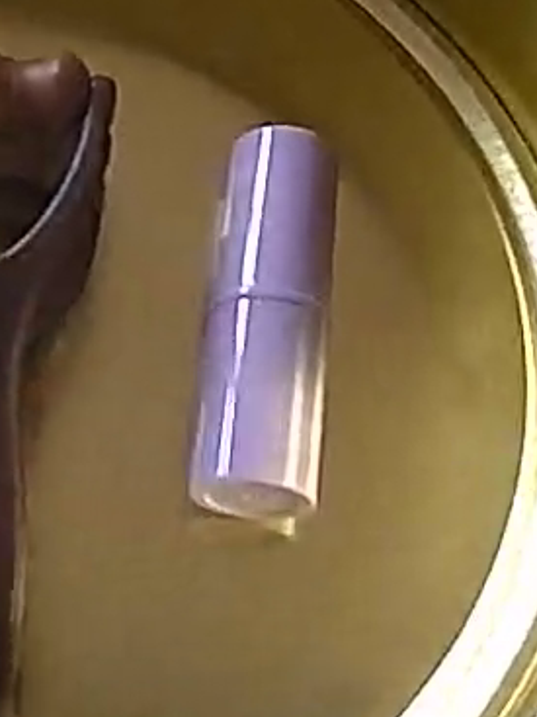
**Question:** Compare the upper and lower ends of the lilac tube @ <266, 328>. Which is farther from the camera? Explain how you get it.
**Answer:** Ends: lower <244, 529>; upper <289, 126>
Axis, upper to lower (right, down, forward): x=-0.11, y=0.94, z=-0.32
Result: Upper

